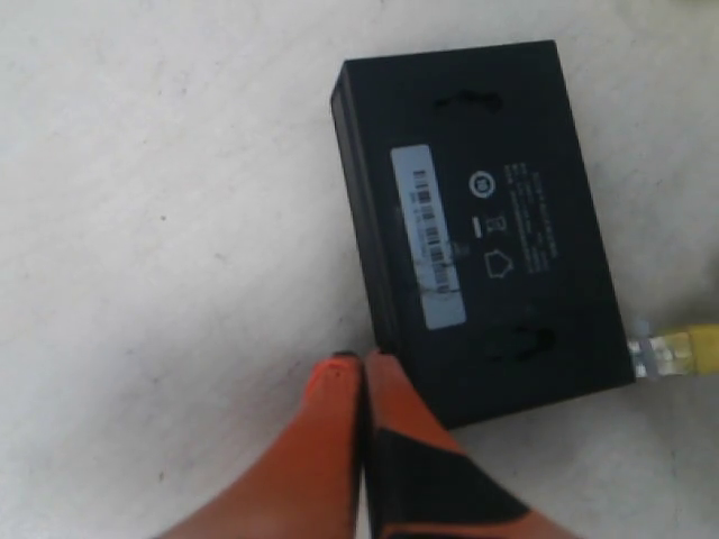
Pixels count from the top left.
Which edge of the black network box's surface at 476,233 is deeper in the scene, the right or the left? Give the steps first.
Normal (right, down, forward): (0.19, -0.07, -0.98)
Result: The right edge.
